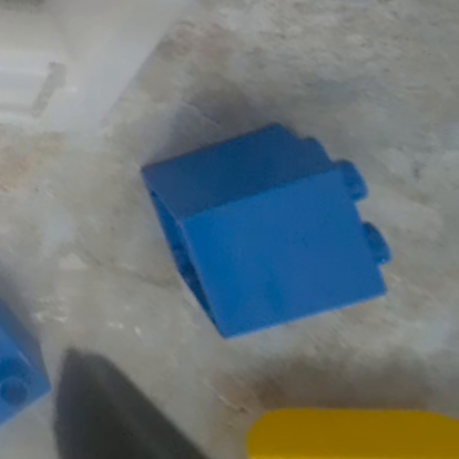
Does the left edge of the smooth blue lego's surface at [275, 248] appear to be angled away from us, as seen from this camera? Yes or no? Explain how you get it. Normal (right, down, forward): (0.31, 0.40, -0.86)
Result: No
